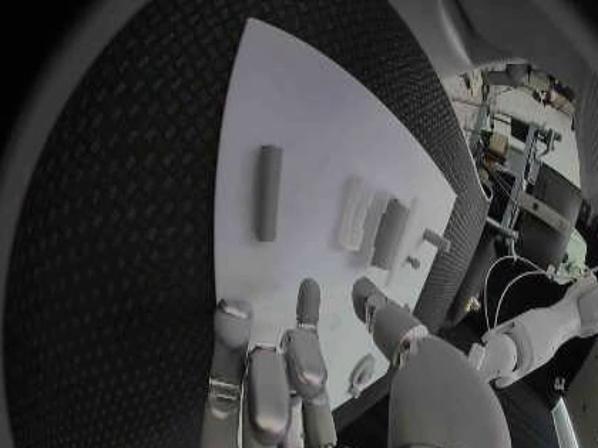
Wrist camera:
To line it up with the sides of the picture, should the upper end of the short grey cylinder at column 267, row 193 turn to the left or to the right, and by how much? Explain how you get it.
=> Ends: upper column 271, row 145; lower column 265, row 241
Result: Turn it left by 3 deg.
